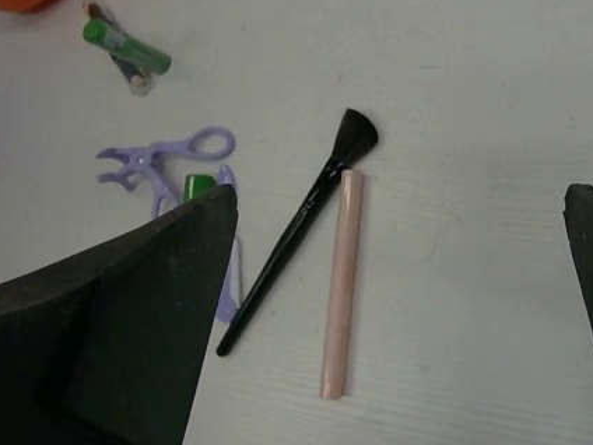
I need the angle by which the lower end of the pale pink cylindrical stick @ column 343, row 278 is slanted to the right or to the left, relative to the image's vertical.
To the left by 6°.

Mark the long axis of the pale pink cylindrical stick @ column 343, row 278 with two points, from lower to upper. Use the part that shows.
column 331, row 398 and column 354, row 170

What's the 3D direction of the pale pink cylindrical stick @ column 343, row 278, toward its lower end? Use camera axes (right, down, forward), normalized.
[-0.11, 0.99, -0.08]

